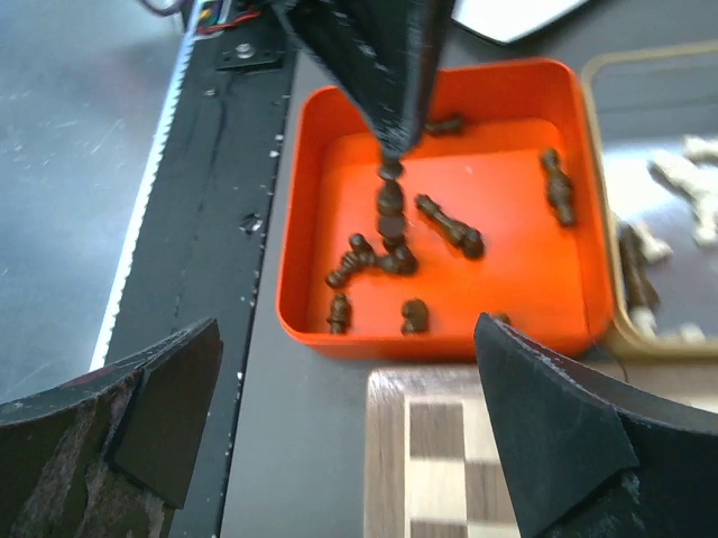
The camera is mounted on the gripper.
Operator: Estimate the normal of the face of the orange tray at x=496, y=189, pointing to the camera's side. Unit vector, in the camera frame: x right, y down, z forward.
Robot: [-0.22, -0.36, -0.91]
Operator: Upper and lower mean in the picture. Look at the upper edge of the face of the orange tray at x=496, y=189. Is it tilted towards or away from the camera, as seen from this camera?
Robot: away from the camera
